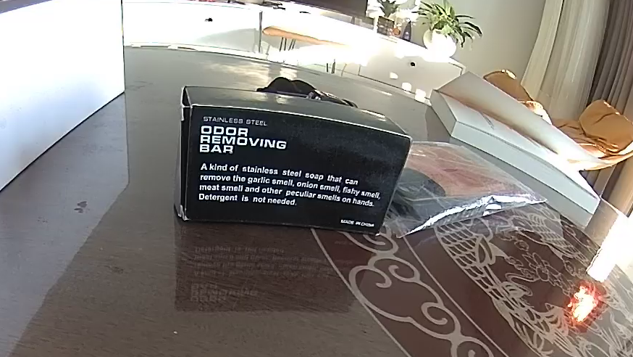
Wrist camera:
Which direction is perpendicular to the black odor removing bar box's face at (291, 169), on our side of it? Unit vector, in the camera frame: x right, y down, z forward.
[0.29, 0.46, -0.84]

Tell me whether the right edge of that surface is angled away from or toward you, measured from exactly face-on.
away

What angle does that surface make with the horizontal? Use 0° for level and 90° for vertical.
89 deg

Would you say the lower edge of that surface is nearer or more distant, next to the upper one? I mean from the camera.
more distant

